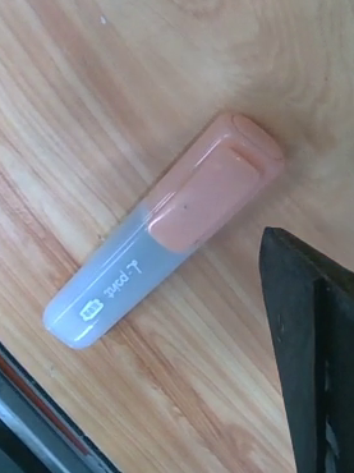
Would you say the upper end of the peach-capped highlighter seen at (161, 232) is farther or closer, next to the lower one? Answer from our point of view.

closer

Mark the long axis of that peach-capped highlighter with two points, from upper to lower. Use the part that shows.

(262, 128) and (57, 339)

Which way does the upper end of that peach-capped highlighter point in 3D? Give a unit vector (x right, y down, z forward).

[0.56, -0.55, -0.62]

